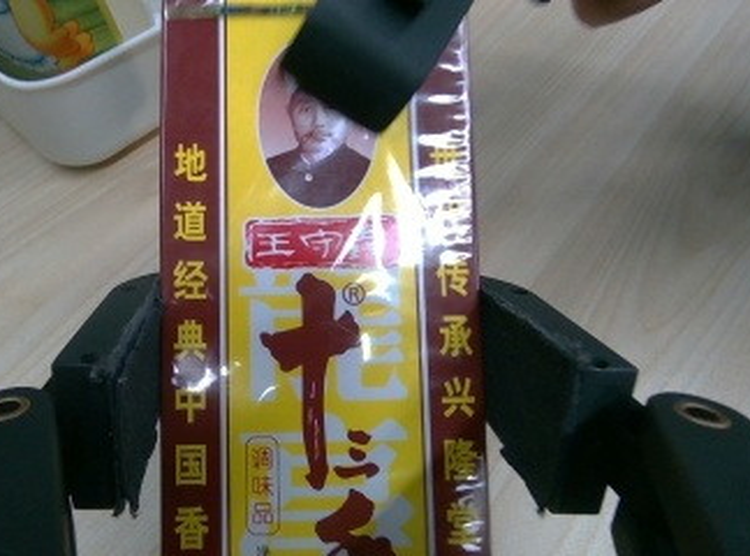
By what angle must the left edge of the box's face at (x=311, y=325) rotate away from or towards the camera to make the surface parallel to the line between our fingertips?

0°.

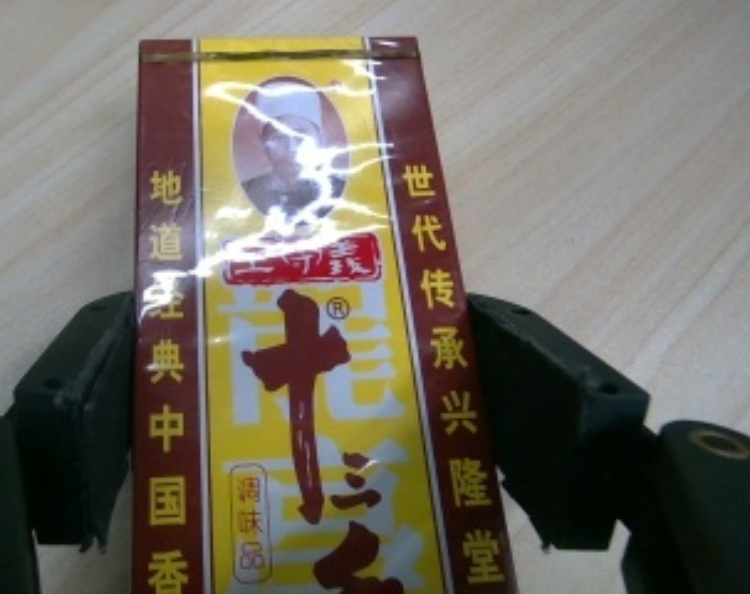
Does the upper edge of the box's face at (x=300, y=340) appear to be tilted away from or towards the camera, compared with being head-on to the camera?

Away from the camera.

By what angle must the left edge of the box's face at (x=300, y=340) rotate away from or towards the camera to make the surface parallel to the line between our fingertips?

Turn it 3° away from the camera.

